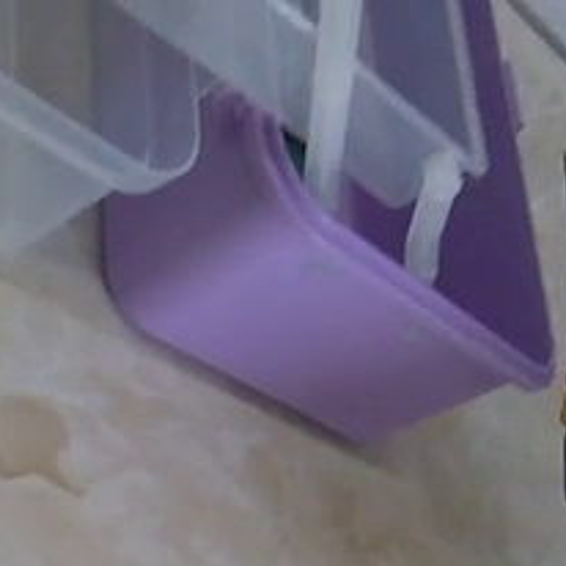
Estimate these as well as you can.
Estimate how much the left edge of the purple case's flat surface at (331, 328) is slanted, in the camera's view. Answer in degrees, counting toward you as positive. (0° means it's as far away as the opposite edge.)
5

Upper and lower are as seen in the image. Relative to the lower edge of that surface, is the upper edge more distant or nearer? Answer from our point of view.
nearer

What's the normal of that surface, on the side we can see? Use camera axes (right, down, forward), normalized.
(0.03, 0.84, -0.54)

